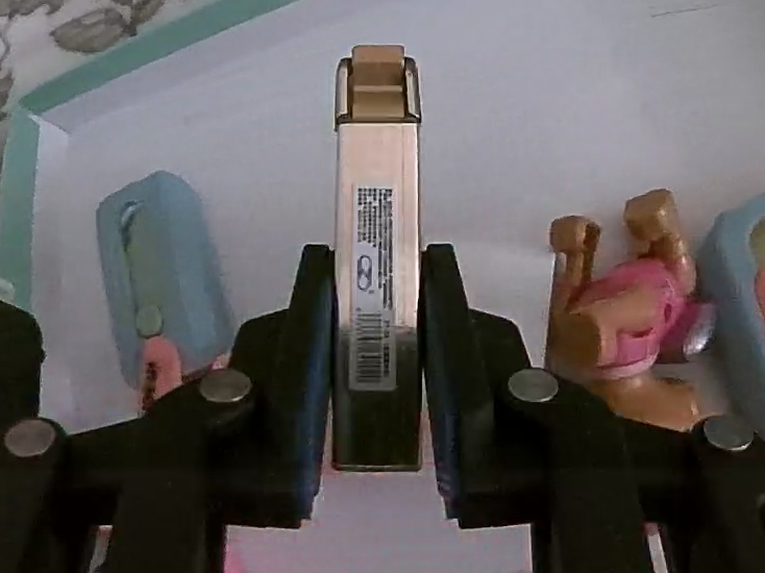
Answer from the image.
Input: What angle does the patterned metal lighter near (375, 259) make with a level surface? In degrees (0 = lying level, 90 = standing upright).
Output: 3°.
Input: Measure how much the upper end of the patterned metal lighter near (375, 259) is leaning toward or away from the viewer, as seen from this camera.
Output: 11° away.
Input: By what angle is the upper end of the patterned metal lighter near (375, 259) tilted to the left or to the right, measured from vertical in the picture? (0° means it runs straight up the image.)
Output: 0°.
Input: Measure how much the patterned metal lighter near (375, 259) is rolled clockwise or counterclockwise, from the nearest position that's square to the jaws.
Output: 0°.
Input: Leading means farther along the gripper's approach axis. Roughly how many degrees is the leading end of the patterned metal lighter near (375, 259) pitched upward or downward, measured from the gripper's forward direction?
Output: 51° up.
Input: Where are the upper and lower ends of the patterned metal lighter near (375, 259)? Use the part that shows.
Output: (375, 44) and (374, 471)
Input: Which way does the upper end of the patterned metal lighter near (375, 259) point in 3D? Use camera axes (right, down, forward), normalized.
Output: [0.00, -0.99, 0.13]
